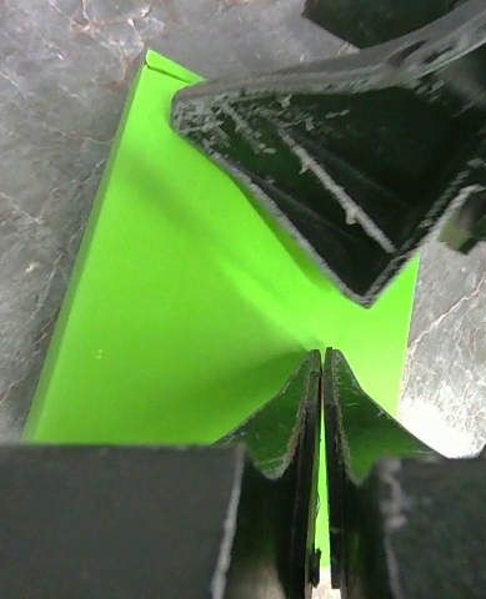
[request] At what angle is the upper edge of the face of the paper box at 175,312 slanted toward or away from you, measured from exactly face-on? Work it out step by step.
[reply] Normal (right, down, forward): [0.27, -0.17, -0.95]
Result: 9 degrees away from me
